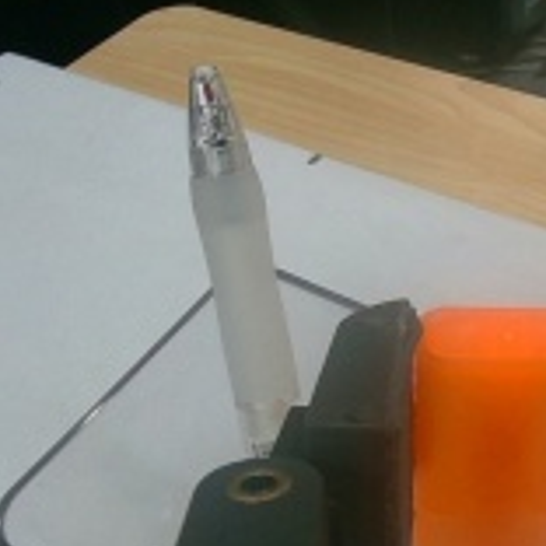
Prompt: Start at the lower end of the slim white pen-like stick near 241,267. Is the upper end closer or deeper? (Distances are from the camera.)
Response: closer

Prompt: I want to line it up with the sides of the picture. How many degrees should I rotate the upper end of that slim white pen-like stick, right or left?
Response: turn it right by 12°

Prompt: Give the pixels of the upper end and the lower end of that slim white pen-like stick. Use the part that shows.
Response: 199,68 and 279,450

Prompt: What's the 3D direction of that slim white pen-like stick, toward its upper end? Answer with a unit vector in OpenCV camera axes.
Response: [-0.17, -0.96, -0.22]

